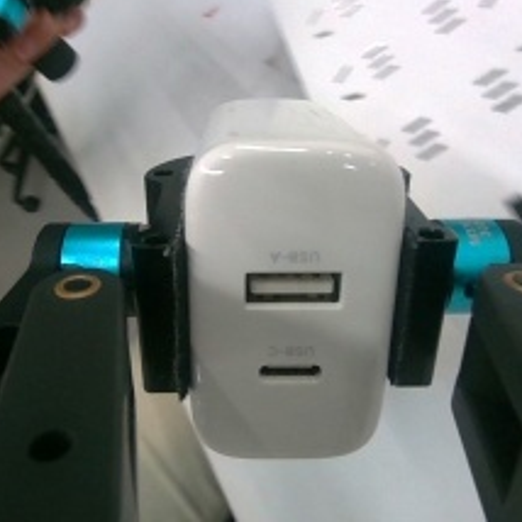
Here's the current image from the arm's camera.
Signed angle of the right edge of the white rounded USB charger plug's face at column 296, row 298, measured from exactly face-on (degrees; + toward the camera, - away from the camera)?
-5
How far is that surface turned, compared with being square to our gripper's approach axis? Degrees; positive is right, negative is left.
-2
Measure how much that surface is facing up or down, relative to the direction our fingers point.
Down by 1°
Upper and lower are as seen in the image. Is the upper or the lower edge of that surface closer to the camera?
The upper edge
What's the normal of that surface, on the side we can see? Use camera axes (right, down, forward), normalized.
(0.02, 0.37, -0.93)
